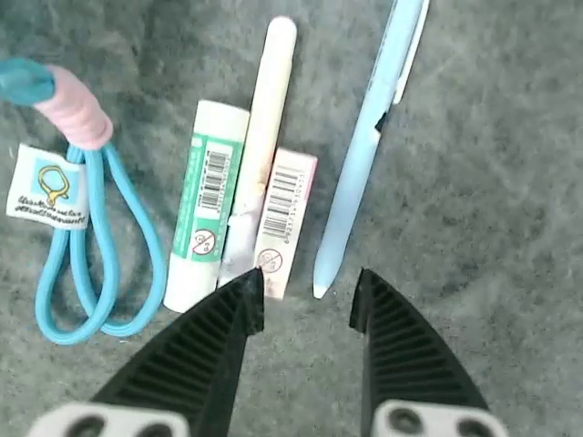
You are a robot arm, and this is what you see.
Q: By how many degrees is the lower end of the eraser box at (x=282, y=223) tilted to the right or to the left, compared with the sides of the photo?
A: to the left by 11°
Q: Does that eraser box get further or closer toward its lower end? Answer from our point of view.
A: further
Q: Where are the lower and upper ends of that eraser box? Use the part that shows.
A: (x=268, y=297) and (x=295, y=150)
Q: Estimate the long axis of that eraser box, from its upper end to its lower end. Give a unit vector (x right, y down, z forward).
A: [-0.19, 0.97, 0.17]
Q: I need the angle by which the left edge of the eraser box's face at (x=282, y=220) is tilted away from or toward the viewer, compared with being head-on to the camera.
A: 0°
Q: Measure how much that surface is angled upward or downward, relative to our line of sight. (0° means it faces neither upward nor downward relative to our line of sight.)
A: downward by 10°
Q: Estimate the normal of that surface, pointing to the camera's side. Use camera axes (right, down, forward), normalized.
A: [0.03, 0.17, -0.98]
